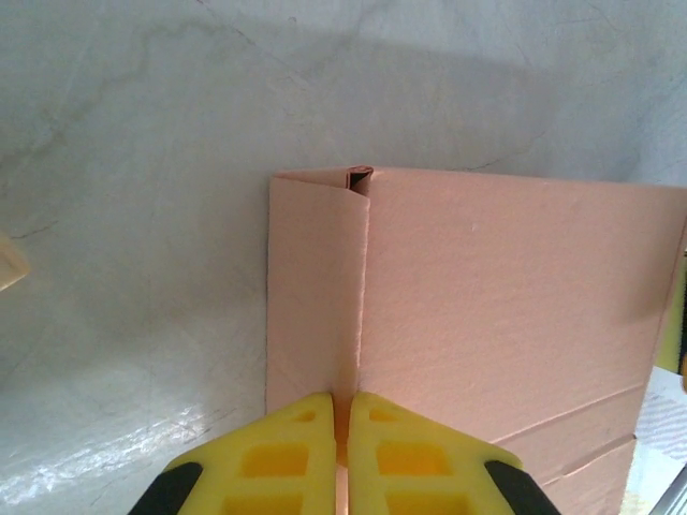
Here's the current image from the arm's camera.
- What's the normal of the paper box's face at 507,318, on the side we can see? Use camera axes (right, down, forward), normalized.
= x=0.54, y=0.23, z=-0.81
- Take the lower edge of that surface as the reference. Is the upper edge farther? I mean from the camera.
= No
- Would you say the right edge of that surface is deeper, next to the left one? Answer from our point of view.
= Yes
